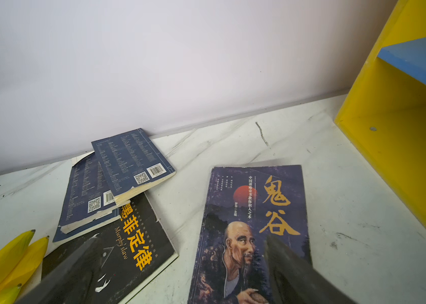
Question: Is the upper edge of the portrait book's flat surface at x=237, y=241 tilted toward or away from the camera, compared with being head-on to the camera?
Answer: away from the camera

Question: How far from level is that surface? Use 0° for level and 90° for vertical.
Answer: 4 degrees

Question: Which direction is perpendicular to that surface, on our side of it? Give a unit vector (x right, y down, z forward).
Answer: (-0.17, -0.62, -0.76)

